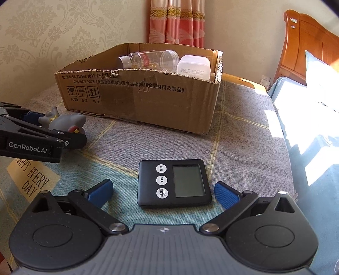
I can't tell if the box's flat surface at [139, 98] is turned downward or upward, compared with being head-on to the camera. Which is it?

down

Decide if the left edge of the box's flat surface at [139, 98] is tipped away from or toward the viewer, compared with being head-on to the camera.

away

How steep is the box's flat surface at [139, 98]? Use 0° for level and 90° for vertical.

89 degrees

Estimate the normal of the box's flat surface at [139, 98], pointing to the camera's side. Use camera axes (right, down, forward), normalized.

(-0.28, 0.65, -0.71)

